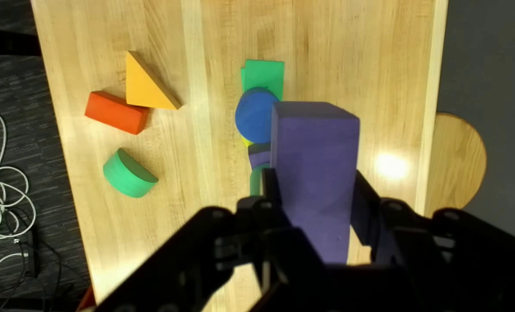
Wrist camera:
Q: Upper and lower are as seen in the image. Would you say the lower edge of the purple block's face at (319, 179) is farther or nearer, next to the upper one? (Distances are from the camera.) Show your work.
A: Normal (right, down, forward): x=0.01, y=0.13, z=-0.99
Result: Farther
